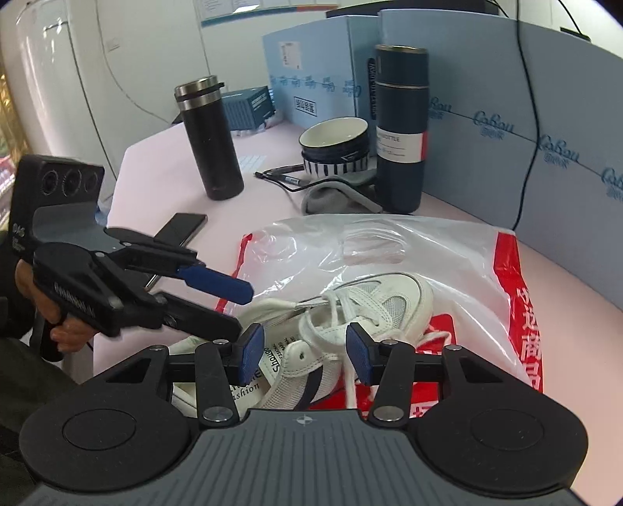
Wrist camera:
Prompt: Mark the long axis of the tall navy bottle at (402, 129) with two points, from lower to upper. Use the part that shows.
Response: (397, 214) and (401, 45)

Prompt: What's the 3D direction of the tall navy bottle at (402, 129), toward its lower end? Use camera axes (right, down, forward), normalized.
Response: x=0.10, y=0.74, z=0.67

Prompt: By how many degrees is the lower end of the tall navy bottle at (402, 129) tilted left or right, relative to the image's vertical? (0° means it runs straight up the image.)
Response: left by 1 deg

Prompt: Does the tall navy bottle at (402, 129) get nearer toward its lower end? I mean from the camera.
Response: no

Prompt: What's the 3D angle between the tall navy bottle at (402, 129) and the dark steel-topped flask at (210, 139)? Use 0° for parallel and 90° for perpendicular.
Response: 2 deg

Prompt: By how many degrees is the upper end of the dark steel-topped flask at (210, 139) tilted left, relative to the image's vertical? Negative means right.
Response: 17

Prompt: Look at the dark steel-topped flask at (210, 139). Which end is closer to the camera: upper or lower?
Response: upper

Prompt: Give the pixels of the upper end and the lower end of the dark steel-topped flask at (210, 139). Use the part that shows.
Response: (194, 80) and (229, 199)

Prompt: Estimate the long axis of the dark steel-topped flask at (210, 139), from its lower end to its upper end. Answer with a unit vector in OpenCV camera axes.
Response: x=-0.13, y=-0.75, z=-0.65

